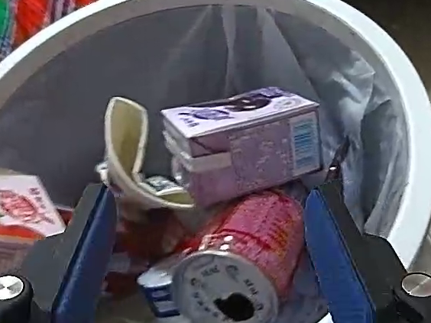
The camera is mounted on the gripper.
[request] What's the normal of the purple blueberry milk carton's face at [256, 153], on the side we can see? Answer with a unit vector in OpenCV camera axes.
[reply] x=0.31, y=0.31, z=-0.90
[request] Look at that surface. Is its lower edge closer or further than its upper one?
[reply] further
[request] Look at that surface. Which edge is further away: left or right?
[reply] right
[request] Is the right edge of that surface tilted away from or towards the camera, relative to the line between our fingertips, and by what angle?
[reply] 17° away
